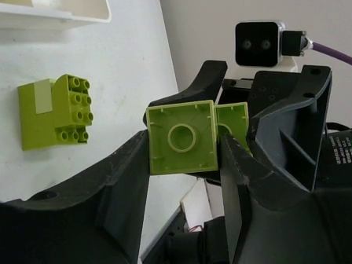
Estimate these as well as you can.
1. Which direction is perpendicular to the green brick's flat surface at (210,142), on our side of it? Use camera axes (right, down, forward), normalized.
(-0.13, -0.11, -0.98)
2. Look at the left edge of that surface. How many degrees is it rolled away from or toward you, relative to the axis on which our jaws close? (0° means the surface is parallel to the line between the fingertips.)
3 degrees away
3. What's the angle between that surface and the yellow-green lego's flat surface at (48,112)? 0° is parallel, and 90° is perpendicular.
14 degrees
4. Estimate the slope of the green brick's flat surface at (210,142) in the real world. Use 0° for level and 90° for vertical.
77 degrees
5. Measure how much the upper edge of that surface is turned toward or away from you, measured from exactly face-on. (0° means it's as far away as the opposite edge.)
4 degrees away
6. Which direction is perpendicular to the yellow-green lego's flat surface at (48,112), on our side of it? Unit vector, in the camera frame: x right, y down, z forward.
(-0.35, -0.01, -0.94)
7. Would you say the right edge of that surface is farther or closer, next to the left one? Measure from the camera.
closer
